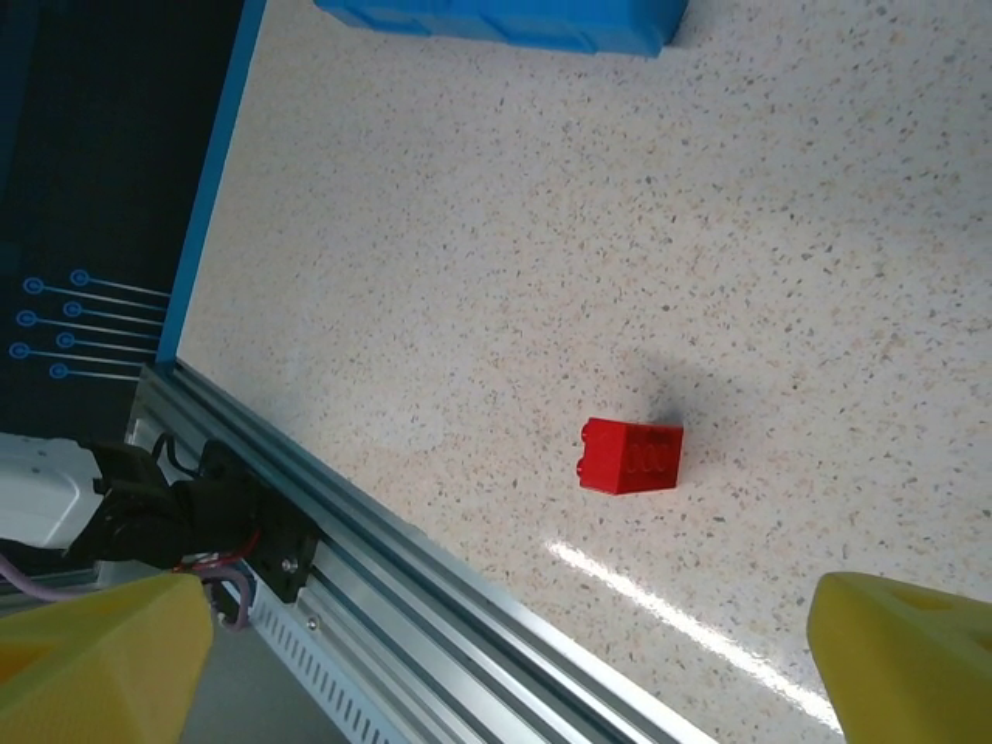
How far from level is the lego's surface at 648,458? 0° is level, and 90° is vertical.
86 degrees.
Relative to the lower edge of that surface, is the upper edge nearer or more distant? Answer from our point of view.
Nearer.
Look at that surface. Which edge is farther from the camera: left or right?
The right edge.
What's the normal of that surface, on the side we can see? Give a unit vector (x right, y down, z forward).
(0.72, 0.09, -0.69)
